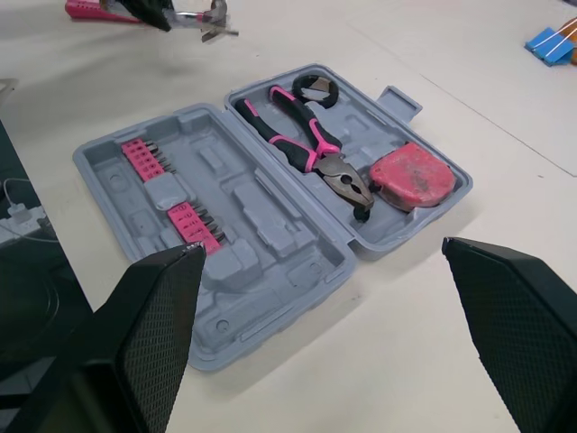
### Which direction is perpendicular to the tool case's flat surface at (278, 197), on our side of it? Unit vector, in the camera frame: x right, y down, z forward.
[0.02, -0.55, -0.83]

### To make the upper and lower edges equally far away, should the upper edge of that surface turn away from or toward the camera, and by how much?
Turn it toward the camera by 37°

